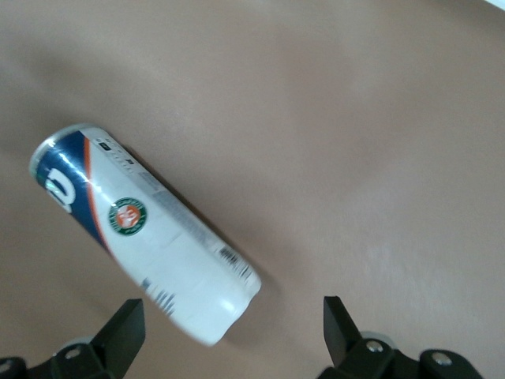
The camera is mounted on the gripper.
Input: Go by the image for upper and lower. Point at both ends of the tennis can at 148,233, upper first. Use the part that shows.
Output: 52,135 and 236,320
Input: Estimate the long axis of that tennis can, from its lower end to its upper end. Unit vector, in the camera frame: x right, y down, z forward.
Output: [-0.73, -0.66, 0.15]
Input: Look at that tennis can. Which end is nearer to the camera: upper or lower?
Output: the lower end
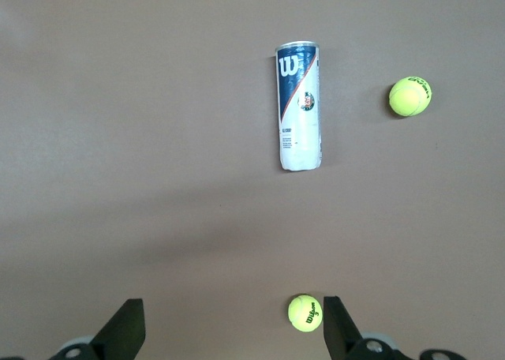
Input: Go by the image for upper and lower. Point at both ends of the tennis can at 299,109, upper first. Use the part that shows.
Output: 294,42 and 303,170
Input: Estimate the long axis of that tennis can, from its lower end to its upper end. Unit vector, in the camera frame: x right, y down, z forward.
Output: [-0.09, -0.98, -0.15]
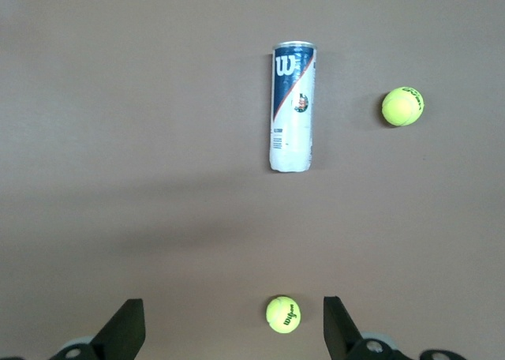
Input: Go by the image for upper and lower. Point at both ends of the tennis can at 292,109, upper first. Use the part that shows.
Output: 297,41 and 288,172
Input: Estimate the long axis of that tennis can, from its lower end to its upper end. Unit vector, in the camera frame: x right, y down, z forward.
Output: [0.05, -0.98, -0.17]
